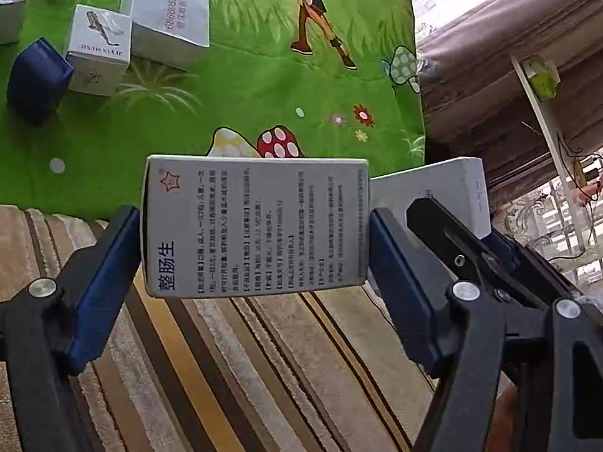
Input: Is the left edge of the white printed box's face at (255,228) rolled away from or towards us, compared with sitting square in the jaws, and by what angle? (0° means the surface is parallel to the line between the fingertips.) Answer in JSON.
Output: {"direction": "towards", "degrees": 12}
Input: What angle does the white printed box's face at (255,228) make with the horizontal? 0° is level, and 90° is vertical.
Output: 29 degrees.
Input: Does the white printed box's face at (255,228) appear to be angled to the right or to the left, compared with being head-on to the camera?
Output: Right.
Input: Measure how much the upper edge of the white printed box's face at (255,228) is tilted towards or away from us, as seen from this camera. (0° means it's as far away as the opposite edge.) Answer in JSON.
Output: {"direction": "towards", "degrees": 4}
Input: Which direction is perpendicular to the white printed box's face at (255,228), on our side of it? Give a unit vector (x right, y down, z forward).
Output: [0.35, 0.06, -0.94]
